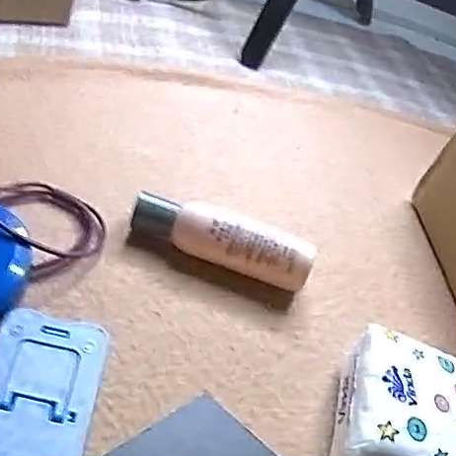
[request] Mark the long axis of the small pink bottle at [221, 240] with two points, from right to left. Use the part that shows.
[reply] [310, 275] and [131, 209]
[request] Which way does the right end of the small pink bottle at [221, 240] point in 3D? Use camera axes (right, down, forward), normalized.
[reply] [0.93, 0.35, -0.03]
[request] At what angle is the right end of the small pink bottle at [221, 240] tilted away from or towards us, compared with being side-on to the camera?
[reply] towards by 2°
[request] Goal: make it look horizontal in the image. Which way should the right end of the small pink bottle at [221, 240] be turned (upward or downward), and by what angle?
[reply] turn it up by 20°
